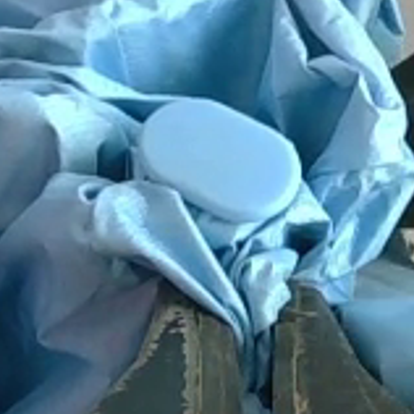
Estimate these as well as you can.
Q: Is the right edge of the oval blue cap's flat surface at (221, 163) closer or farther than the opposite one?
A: farther
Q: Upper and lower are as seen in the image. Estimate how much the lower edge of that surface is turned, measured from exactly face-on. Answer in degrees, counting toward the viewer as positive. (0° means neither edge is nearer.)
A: 49
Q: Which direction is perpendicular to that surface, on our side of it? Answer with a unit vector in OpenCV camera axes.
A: [0.18, -0.71, -0.67]
